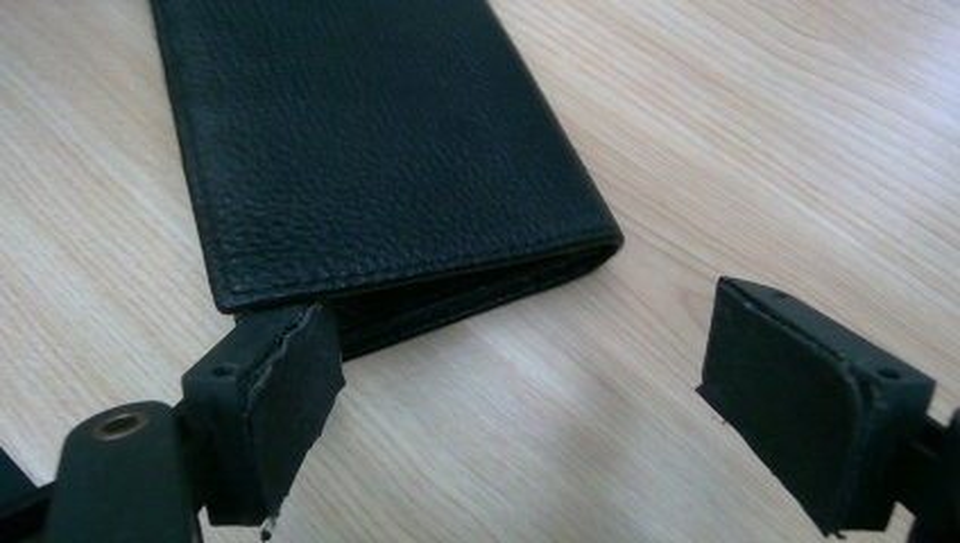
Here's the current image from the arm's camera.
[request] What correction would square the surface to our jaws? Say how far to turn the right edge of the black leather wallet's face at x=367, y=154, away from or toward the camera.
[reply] turn it 11° toward the camera
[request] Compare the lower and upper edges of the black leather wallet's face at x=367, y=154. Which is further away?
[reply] upper
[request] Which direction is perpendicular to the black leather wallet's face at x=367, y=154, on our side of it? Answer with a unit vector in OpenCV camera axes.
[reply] x=0.19, y=-0.43, z=-0.88
